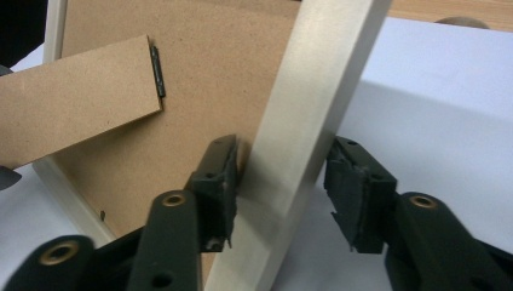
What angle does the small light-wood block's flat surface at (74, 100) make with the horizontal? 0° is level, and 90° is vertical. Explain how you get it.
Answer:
Normal (right, down, forward): (0.17, 0.09, -0.98)
Up: (-0.27, -0.53, -0.80)
Result: 46°
